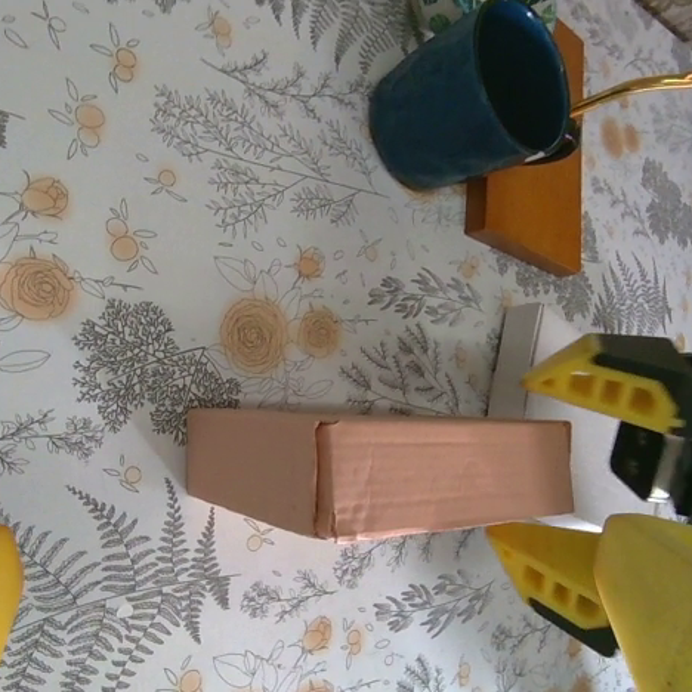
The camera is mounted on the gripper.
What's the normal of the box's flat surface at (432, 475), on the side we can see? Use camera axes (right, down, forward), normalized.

(0.64, -0.12, -0.76)

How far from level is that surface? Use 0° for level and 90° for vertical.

2 degrees.

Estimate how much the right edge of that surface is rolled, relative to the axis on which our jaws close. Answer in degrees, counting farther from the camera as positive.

36

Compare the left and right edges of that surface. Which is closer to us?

Left.

